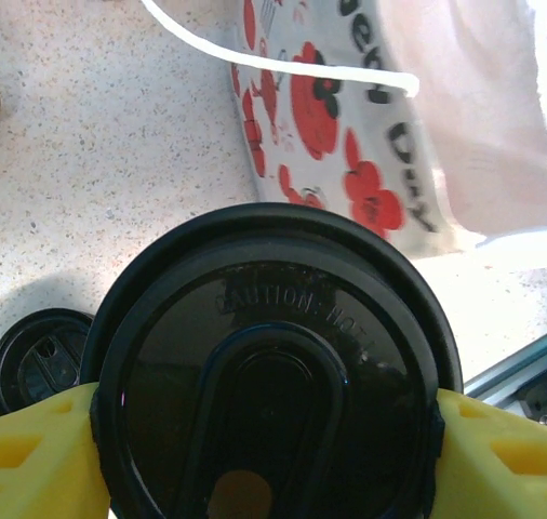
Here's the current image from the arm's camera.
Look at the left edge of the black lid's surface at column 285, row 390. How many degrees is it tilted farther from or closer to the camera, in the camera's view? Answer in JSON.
{"direction": "closer", "degrees": 3}
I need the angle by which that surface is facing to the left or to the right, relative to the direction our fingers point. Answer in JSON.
{"direction": "right", "degrees": 1}
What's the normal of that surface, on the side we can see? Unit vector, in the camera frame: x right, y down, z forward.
[0.03, 0.00, -1.00]
